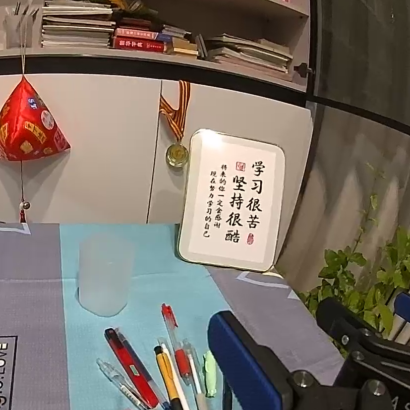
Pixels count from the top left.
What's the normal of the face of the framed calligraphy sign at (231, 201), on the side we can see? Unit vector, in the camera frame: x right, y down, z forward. x=0.17, y=-0.04, z=-0.98
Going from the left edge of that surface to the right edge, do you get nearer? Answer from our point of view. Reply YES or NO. NO
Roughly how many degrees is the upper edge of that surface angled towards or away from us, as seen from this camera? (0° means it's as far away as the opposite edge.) 3° away from us
